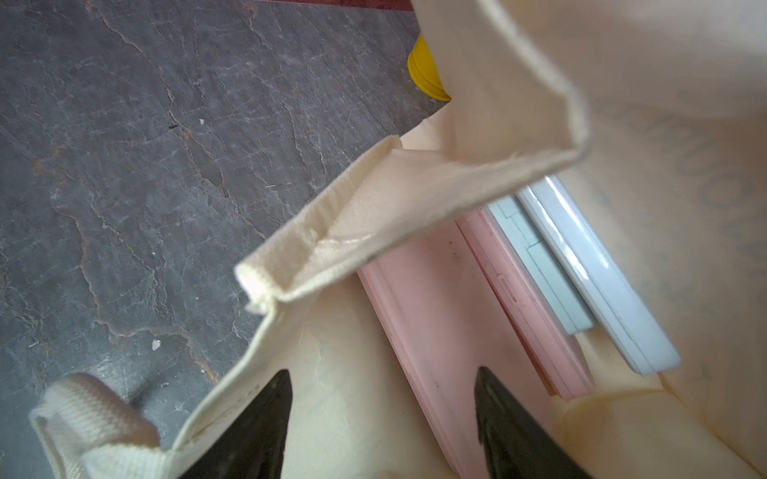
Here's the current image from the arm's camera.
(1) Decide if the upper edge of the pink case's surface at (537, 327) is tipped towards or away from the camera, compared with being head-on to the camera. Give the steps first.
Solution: Normal (right, down, forward): x=-0.46, y=0.17, z=-0.87
Result: towards
